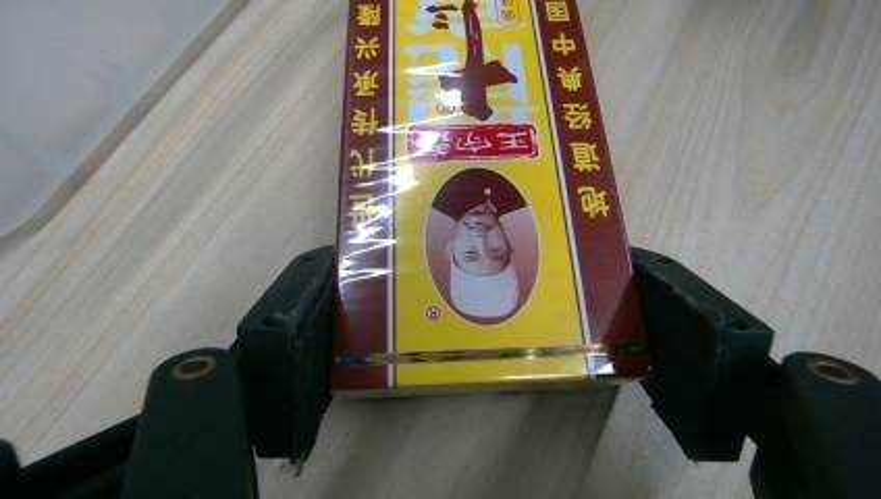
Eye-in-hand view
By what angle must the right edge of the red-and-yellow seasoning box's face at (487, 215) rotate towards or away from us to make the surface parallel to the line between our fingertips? 0 deg
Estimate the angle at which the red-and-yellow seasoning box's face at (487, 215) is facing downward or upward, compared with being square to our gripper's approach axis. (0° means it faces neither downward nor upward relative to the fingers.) 37 deg upward
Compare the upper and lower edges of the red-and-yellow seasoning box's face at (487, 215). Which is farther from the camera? The upper edge
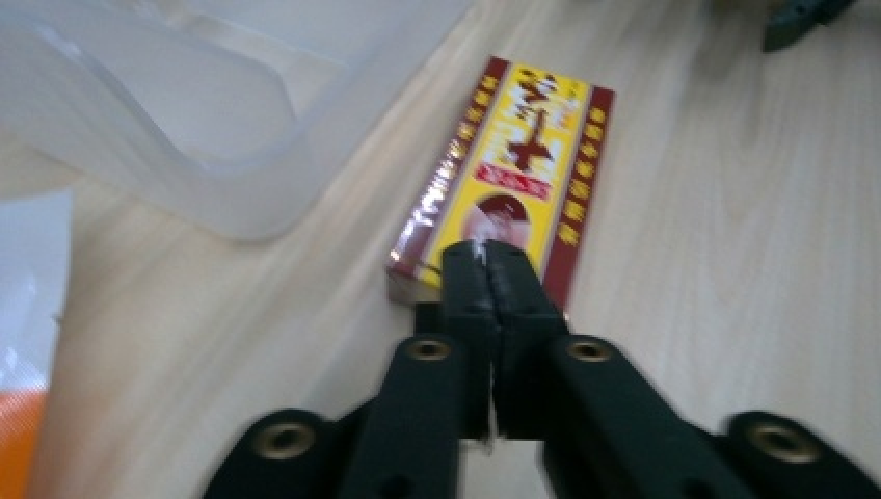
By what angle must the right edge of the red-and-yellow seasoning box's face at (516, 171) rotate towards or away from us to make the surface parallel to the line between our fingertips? Turn it 4 deg towards us
